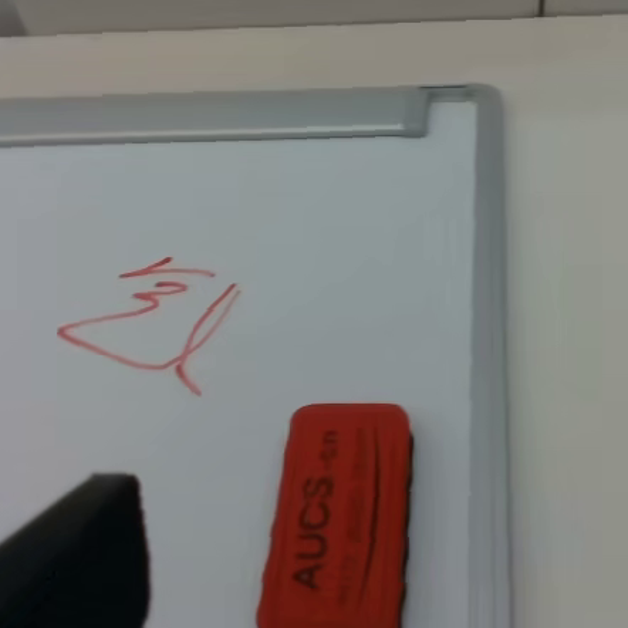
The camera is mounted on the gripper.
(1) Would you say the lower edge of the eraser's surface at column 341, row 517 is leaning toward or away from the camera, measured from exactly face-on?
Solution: toward
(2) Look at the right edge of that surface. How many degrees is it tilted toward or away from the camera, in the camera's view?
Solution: toward by 11 deg
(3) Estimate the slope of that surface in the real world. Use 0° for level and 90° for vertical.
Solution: 2 deg
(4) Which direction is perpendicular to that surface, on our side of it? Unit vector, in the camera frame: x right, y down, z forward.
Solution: x=-0.18, y=-0.64, z=-0.74
